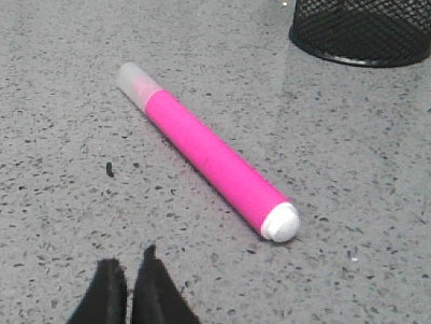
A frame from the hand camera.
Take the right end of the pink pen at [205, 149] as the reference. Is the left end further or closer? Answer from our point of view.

Further.

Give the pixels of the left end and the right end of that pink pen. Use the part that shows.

[120, 67] and [294, 235]

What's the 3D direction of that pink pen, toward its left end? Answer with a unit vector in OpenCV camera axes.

x=-0.53, y=-0.52, z=0.67

